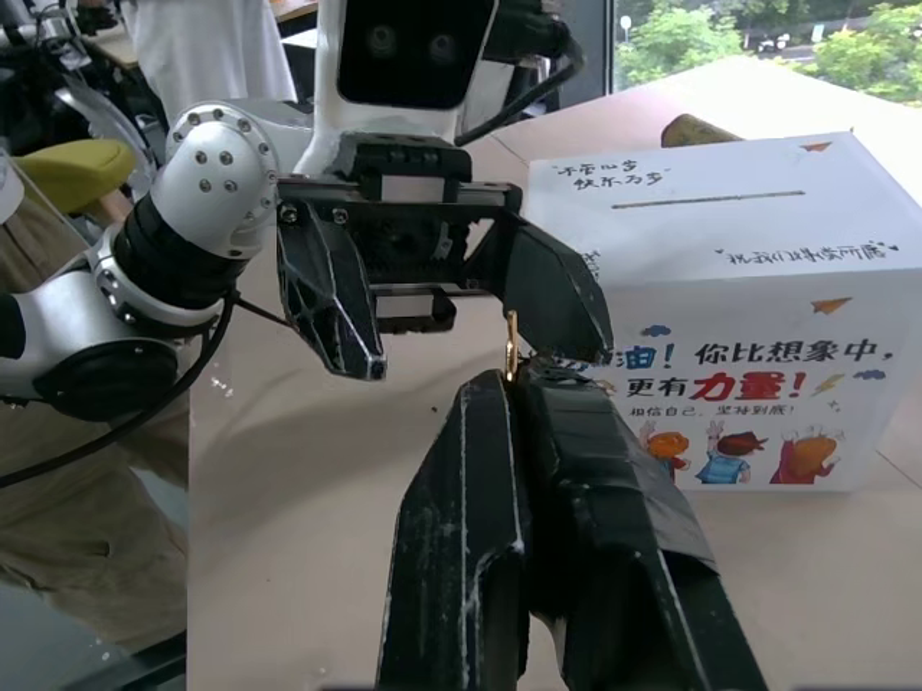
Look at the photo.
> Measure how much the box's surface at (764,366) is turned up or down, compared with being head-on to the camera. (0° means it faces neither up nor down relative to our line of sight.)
Down by 41 degrees
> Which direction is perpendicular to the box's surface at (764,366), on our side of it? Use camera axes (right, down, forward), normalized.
x=-0.14, y=0.62, z=-0.77
